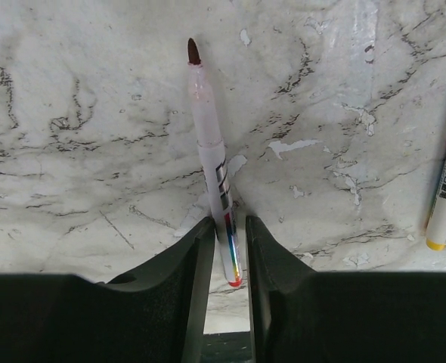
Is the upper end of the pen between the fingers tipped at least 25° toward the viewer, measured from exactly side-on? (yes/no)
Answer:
Yes.
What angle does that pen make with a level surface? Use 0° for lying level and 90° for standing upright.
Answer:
3°.
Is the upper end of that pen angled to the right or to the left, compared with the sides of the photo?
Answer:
To the left.
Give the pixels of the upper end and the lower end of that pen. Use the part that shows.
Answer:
(x=189, y=38) and (x=238, y=286)
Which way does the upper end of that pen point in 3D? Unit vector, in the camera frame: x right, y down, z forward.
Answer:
(-0.14, -0.78, -0.60)
